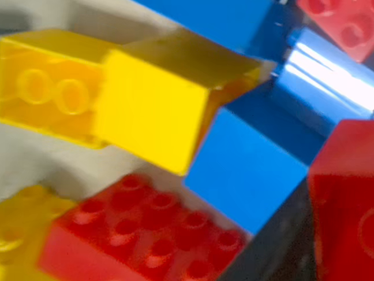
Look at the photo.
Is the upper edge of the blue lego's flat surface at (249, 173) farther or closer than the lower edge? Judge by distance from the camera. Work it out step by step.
Normal (right, down, forward): (-0.62, 0.33, -0.71)
Result: closer
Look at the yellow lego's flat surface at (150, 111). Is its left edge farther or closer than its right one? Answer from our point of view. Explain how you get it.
Normal (right, down, forward): (-0.61, 0.33, -0.72)
Result: farther
